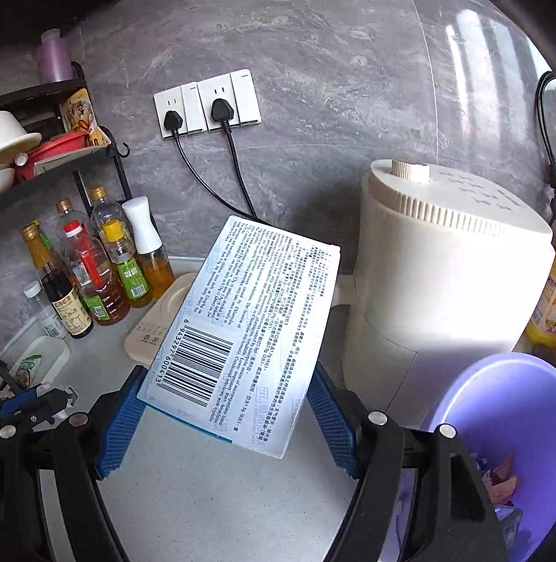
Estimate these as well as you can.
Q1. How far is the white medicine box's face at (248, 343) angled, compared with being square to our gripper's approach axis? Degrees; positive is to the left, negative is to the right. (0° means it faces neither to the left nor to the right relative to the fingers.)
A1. 4

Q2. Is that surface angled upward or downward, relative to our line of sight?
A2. Up

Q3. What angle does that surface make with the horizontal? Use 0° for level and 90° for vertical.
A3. 28°

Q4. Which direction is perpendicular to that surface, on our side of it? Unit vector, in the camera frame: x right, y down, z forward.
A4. (0.13, -0.48, -0.87)

